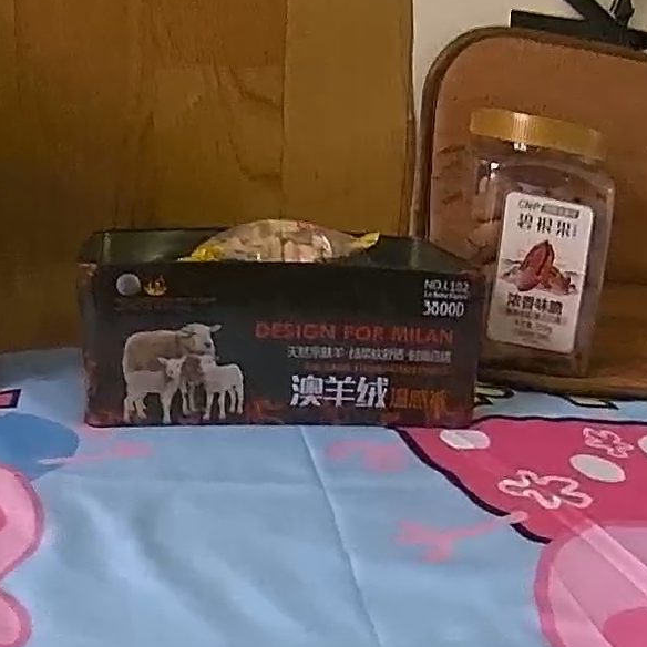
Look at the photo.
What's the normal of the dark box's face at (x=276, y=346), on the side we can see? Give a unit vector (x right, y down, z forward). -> (0.19, 0.24, -0.95)
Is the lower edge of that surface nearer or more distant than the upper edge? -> more distant
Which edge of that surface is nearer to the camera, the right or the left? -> the left edge
